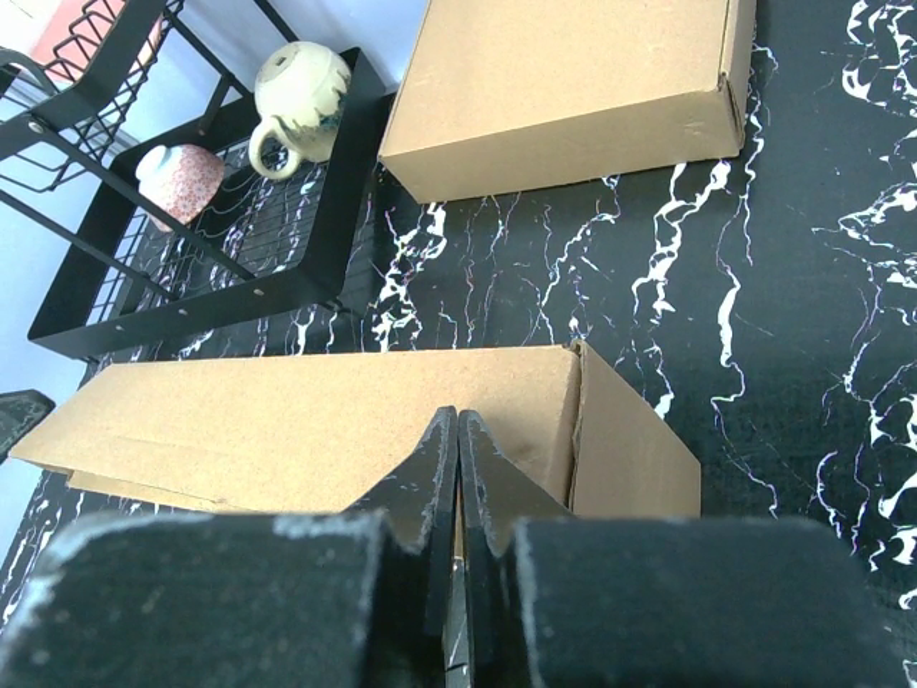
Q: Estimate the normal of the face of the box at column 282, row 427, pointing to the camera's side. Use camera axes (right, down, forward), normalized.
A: [-0.43, -0.64, -0.64]
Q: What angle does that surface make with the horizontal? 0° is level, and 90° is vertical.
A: 17°
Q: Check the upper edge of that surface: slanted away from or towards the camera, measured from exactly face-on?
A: away from the camera
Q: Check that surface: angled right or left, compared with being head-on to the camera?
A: left
